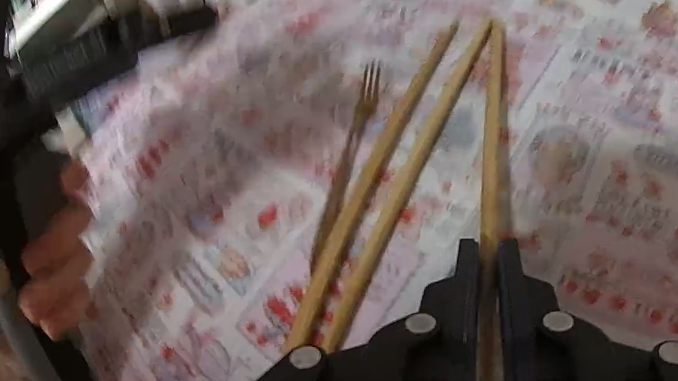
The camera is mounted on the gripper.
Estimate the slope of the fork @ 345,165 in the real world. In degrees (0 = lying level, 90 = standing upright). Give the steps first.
Ends: upper 382,64; lower 314,268
Axis, lower to upper (right, down, forward): (0.27, -0.82, 0.51)
Up: (-0.31, -0.58, -0.76)
Result: 0°
